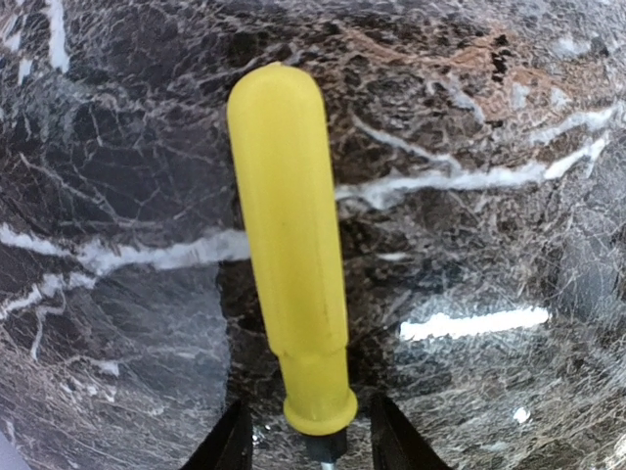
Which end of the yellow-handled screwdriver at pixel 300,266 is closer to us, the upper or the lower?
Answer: upper
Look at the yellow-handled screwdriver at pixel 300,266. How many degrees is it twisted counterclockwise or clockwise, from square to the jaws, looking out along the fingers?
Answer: counterclockwise by 6 degrees
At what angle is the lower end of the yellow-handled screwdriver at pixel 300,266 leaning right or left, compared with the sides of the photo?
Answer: right by 8 degrees
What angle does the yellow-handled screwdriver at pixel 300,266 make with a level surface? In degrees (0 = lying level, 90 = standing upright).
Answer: 1 degree
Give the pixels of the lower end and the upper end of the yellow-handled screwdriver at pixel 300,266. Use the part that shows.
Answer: 330,469 and 273,64
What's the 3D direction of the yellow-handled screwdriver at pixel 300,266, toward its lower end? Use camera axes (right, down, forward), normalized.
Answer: x=0.11, y=0.94, z=0.32
